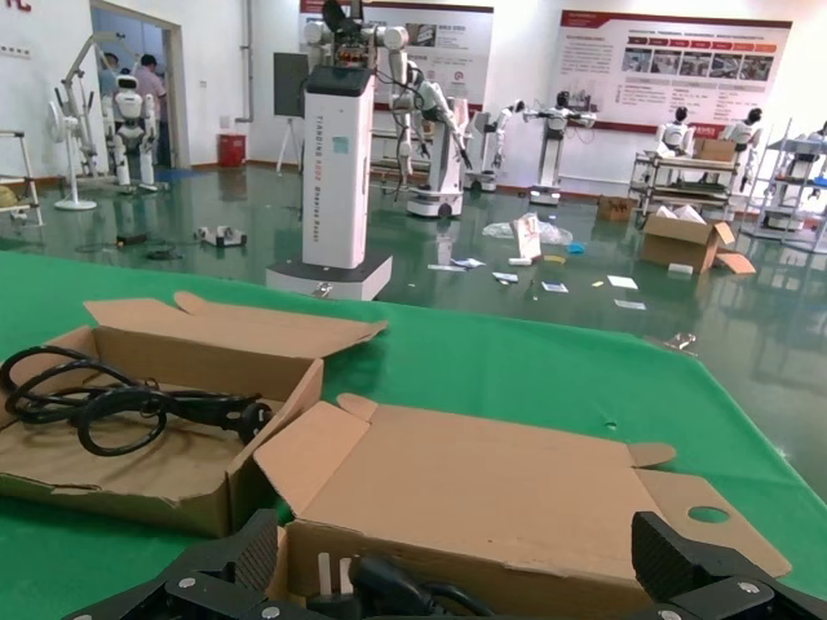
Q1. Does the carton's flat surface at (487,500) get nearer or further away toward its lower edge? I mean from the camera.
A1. nearer

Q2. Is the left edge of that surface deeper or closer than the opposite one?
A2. closer

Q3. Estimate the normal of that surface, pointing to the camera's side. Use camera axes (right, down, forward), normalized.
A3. (0.13, -0.98, -0.15)

